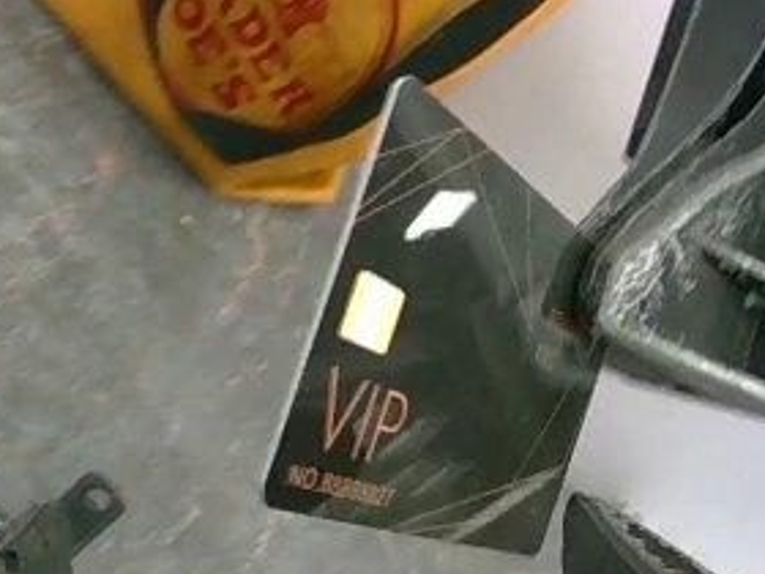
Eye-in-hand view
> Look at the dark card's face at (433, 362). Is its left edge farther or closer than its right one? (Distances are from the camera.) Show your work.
Normal (right, down, forward): x=0.79, y=0.15, z=-0.60
Result: Closer.
